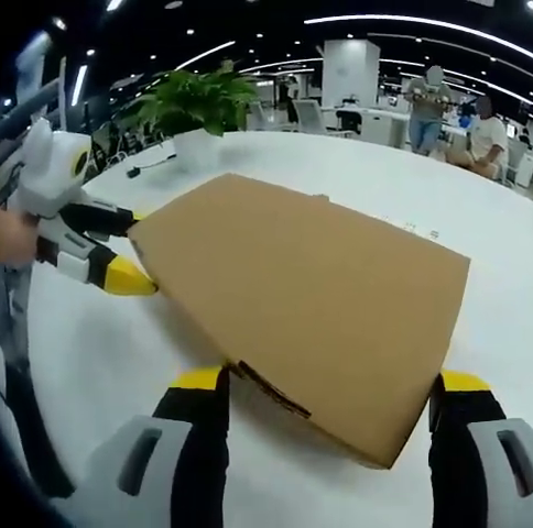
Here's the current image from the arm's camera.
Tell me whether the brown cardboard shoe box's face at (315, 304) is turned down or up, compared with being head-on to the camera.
up
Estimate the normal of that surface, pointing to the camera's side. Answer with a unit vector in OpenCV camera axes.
x=-0.17, y=-0.70, z=-0.69
